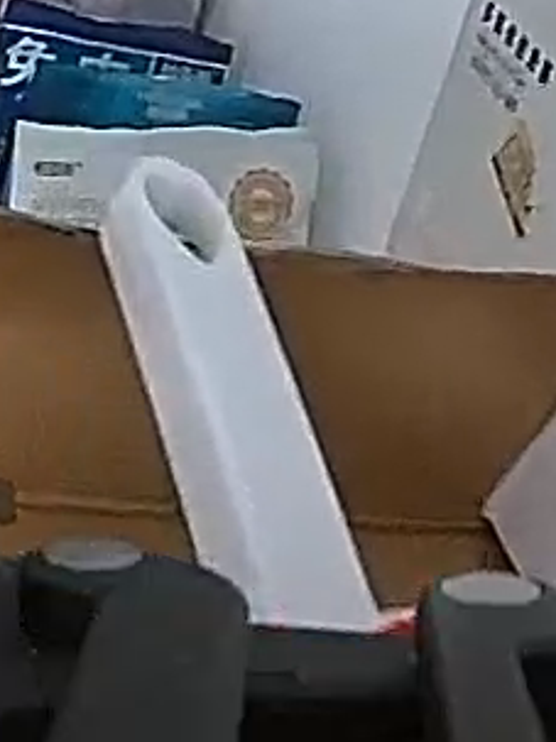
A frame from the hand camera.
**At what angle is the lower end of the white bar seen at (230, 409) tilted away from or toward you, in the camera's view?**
toward by 33 degrees

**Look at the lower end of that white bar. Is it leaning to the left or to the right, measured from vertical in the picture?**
right

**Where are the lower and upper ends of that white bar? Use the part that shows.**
(319, 654) and (134, 166)

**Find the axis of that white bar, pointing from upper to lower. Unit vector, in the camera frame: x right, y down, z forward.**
x=0.33, y=0.77, z=-0.55

